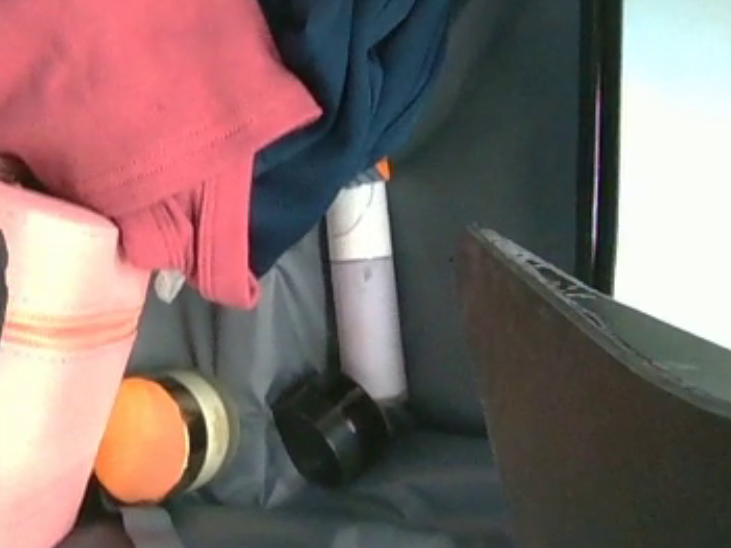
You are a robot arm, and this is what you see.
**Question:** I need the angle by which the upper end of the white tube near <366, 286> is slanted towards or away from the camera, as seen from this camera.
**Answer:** Towards by 8 degrees

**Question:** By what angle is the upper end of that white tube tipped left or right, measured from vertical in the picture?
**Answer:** Left by 4 degrees

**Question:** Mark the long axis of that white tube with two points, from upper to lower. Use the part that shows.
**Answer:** <357, 171> and <374, 405>

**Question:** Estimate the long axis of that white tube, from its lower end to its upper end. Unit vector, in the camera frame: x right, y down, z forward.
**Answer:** (-0.06, -0.99, -0.11)

